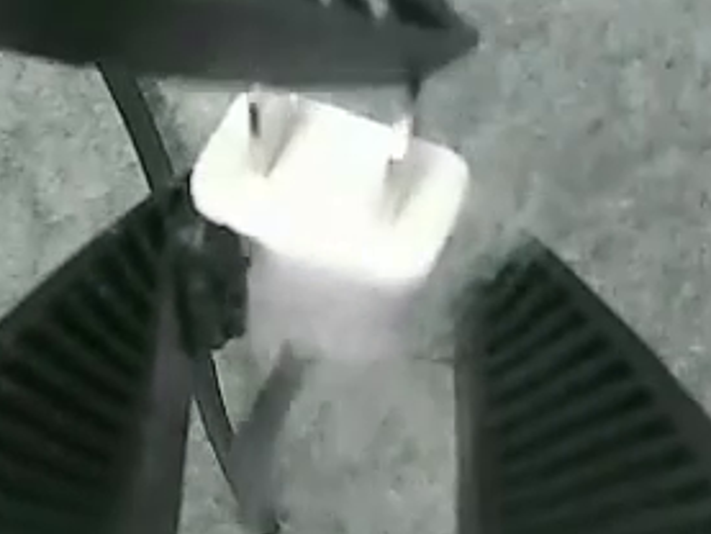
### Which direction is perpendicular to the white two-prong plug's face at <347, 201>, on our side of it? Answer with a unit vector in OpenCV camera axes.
(-0.10, -0.18, -0.98)

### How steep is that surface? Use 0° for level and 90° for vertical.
43°

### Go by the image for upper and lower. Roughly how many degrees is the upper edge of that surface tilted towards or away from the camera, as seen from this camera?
Away by 14°

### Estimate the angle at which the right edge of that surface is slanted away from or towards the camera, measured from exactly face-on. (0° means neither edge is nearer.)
Towards by 6°

